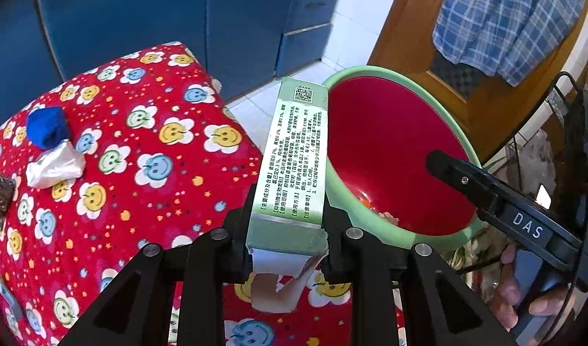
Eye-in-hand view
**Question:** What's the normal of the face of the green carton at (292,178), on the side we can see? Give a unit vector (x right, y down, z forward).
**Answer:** (0.18, -0.41, -0.90)

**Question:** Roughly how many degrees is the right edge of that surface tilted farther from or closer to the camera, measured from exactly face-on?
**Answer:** 11 deg farther from the camera.

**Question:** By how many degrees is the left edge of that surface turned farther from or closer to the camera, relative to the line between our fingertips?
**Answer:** 8 deg closer to the camera.

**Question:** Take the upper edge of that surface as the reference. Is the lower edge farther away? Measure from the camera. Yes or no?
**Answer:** No.

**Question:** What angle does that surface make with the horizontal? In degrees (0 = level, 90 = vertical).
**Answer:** 5 deg.

